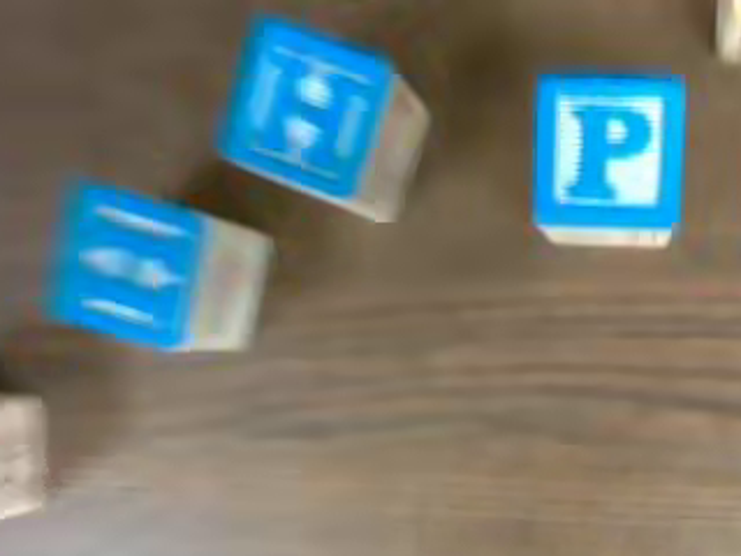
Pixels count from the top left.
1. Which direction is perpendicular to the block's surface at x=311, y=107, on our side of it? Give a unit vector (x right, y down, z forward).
x=-0.32, y=-0.08, z=-0.94
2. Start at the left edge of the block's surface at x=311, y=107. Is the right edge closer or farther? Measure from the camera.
Closer.
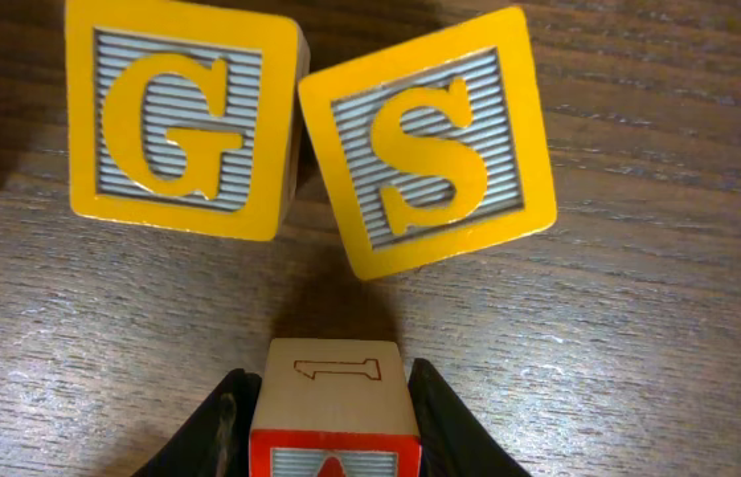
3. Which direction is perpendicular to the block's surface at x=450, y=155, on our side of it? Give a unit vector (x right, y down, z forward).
x=0.06, y=0.30, z=-0.95
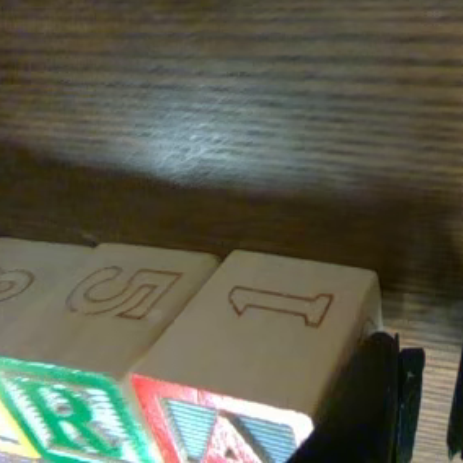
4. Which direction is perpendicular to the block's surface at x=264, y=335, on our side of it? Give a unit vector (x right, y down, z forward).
x=-0.23, y=-0.77, z=-0.60
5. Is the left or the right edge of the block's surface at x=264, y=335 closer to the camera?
Right.
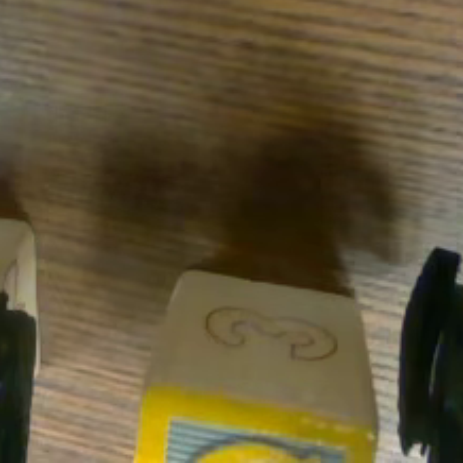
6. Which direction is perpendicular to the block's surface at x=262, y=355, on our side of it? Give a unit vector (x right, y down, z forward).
x=0.08, y=-0.89, z=-0.46
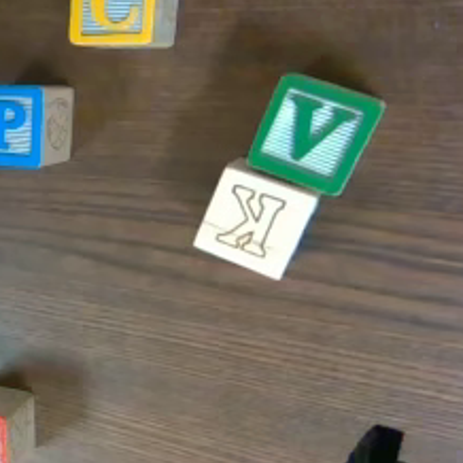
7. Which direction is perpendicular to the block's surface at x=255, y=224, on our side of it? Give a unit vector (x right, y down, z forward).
x=-0.18, y=0.20, z=-0.96
